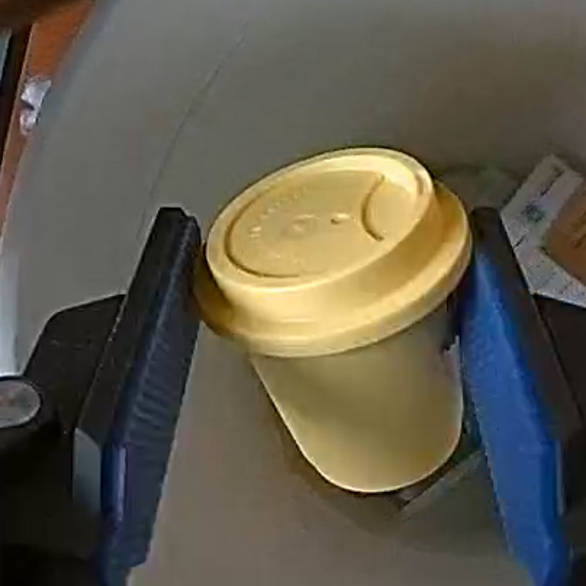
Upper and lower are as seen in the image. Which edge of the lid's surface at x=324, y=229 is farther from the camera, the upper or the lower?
upper
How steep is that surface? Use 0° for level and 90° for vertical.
44 degrees
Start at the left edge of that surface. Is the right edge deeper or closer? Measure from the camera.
closer
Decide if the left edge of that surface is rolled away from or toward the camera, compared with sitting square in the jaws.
away
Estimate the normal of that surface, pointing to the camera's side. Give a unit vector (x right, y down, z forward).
x=-0.28, y=-0.70, z=-0.66
